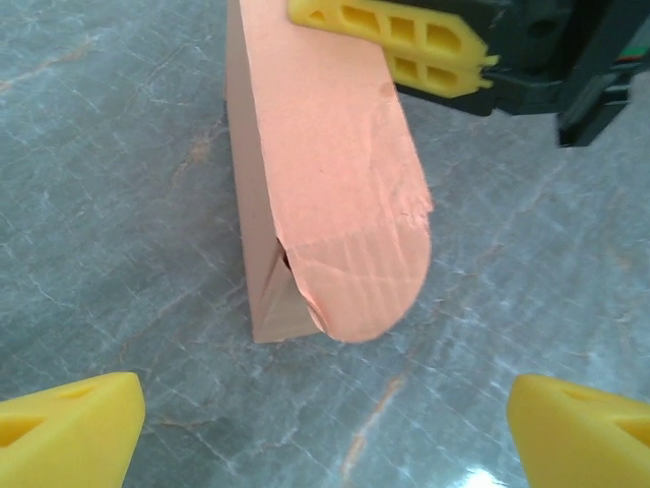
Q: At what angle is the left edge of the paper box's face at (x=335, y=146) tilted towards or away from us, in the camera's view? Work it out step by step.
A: Normal (right, down, forward): (-0.12, -0.33, -0.94)
Result: 6° away from us
